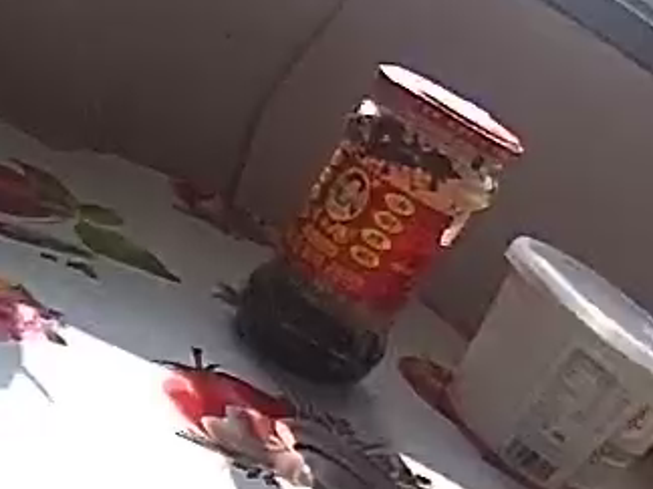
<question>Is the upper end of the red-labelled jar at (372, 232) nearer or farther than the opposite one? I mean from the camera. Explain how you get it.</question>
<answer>Ends: upper (457, 95); lower (287, 371)
Axis, lower to upper (right, down, forward): (0.48, -0.84, -0.23)
Result: nearer</answer>
